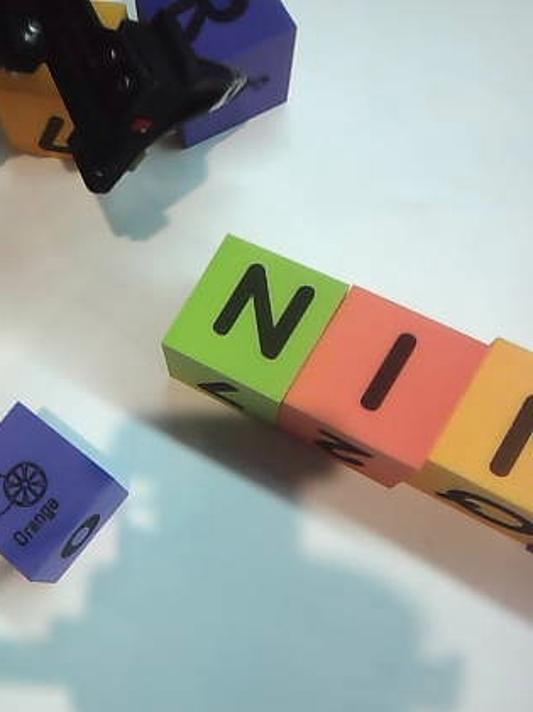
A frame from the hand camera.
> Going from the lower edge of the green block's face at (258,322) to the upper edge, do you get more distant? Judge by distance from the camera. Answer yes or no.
yes
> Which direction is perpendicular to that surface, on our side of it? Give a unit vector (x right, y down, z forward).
(0.03, -0.27, -0.96)
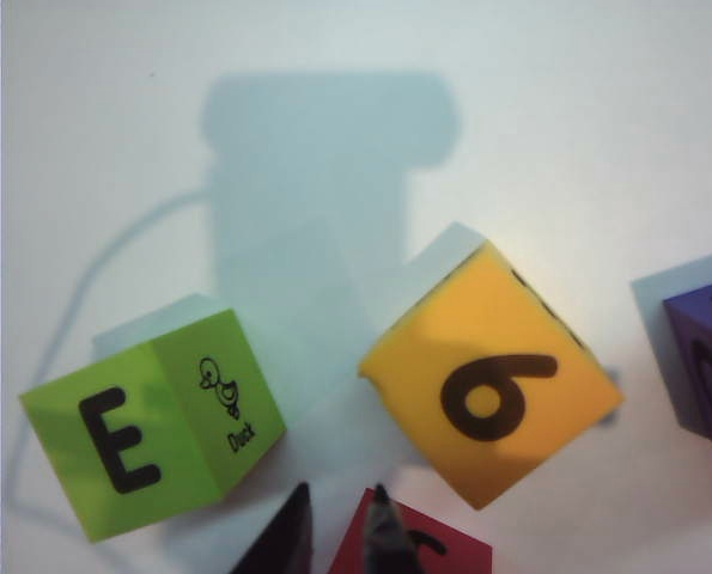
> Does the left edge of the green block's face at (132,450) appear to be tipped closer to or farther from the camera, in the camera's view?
farther
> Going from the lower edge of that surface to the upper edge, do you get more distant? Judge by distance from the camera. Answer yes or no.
no
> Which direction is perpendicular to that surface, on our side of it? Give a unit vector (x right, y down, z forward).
(-0.24, 0.16, -0.96)
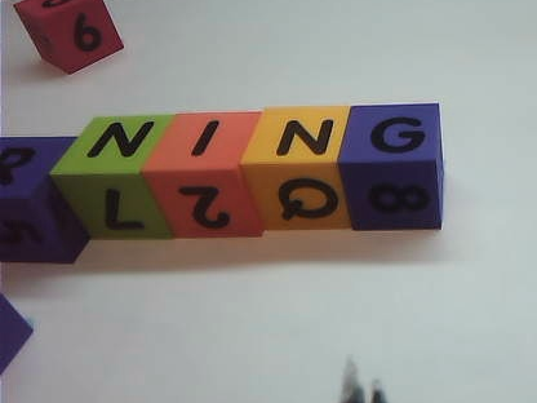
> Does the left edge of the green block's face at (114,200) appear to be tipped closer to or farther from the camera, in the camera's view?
farther
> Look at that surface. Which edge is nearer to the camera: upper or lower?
upper
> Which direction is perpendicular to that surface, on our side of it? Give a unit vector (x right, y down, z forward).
(-0.22, 0.68, -0.70)
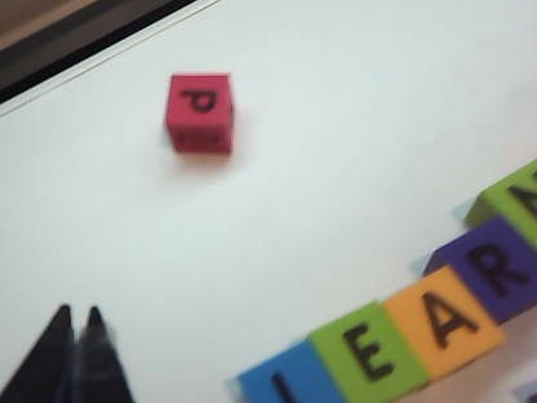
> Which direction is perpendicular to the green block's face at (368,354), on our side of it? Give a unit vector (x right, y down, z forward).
(-0.01, -0.39, -0.92)
